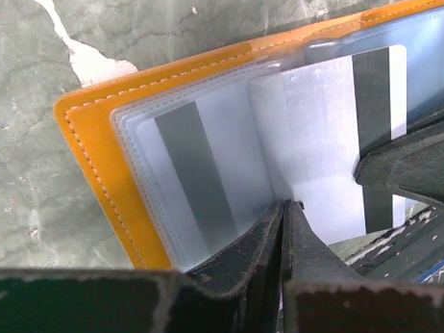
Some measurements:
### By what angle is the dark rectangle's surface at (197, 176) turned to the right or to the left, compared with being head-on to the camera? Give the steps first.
Normal (right, down, forward): (0.33, 0.44, -0.84)
Result: Right by 19°

